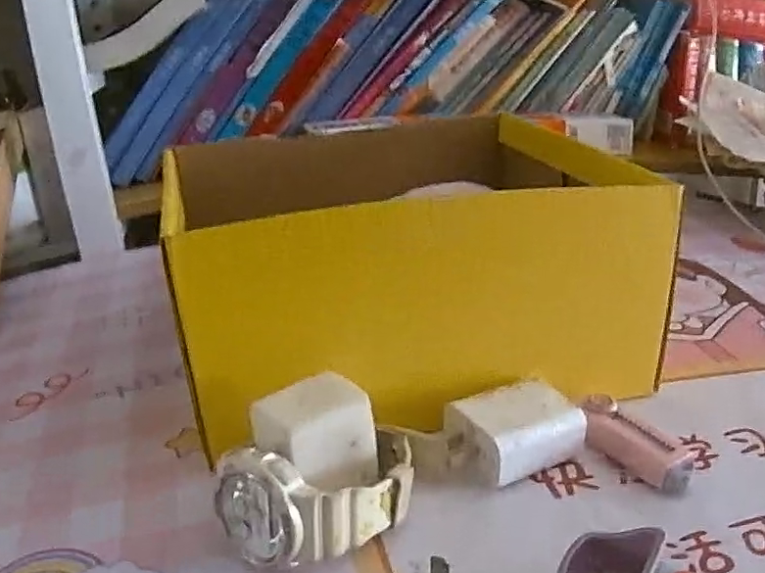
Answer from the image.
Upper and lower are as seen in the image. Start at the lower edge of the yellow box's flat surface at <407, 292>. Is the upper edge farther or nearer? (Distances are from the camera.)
nearer

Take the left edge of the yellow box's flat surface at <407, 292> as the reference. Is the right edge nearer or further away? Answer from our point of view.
further away

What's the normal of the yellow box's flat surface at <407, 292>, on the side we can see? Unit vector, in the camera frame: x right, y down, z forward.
x=0.26, y=0.37, z=-0.89

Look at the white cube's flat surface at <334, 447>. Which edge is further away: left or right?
right

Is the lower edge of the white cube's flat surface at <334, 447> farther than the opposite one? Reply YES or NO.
YES

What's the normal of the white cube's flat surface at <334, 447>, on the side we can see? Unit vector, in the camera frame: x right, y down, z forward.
x=0.62, y=0.09, z=-0.78

